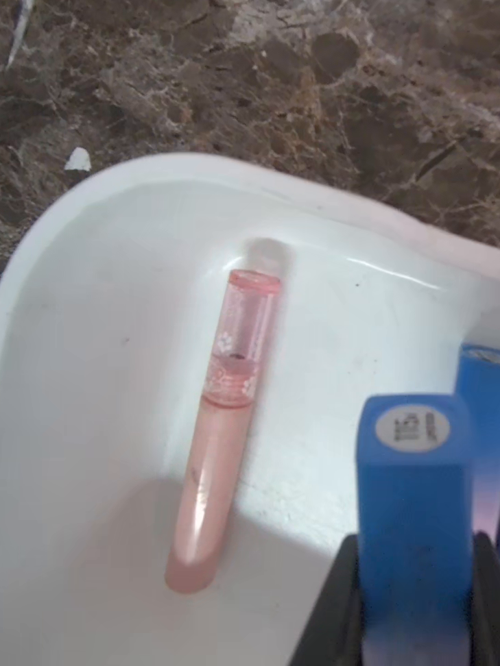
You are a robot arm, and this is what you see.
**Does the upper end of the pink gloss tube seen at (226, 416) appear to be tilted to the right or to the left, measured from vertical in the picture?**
to the right

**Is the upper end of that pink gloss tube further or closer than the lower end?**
closer

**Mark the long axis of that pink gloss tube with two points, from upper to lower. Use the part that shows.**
(259, 272) and (185, 593)

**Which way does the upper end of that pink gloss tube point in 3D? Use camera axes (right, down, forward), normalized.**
(0.20, -0.94, -0.27)

